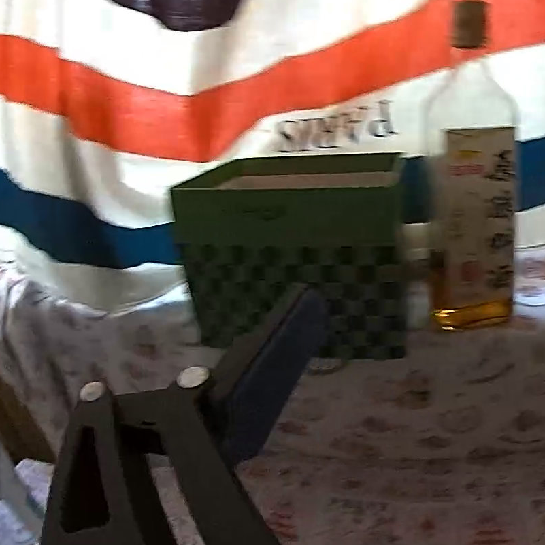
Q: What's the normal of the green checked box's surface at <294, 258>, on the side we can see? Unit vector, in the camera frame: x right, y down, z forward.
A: x=-0.34, y=0.42, z=-0.84
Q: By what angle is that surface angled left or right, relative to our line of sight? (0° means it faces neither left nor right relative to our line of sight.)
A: 18° left
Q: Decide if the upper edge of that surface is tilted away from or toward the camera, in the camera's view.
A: Toward the camera
